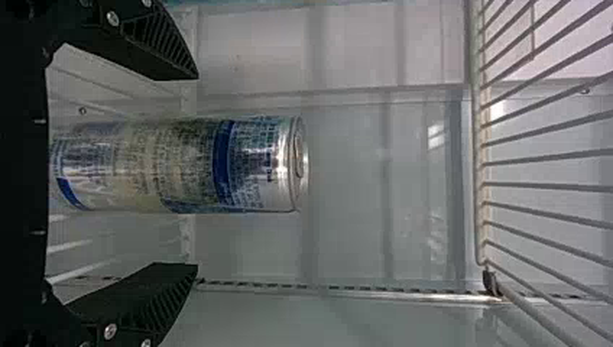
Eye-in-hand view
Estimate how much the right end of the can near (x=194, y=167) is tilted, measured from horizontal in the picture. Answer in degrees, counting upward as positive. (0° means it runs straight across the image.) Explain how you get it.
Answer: Ends: right (x=307, y=169); left (x=49, y=165)
Result: -1
